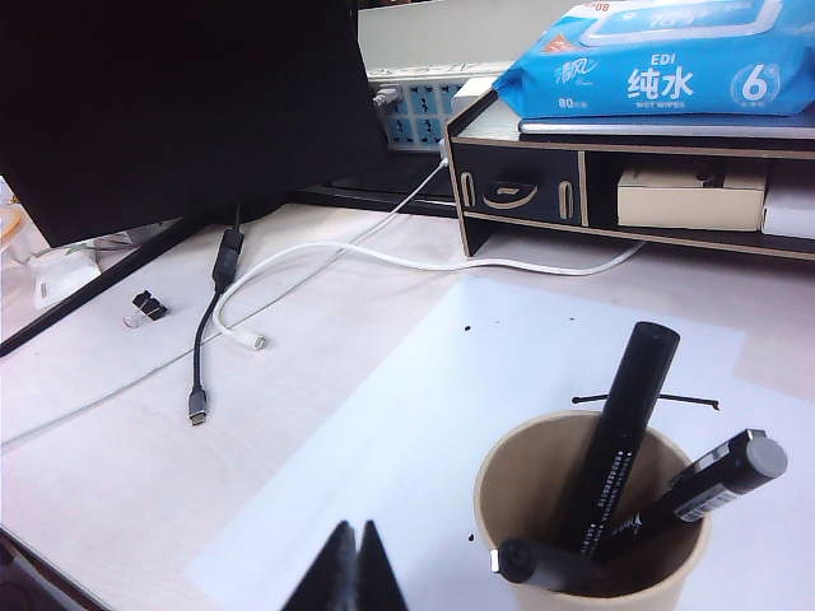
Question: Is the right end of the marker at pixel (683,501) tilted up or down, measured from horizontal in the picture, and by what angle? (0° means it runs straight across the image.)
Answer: 32 degrees up.

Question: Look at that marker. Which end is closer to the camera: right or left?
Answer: The right end.

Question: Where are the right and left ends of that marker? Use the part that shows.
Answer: (777,442) and (594,557)

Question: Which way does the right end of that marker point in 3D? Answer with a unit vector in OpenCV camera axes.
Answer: (0.14, -0.59, -0.79)

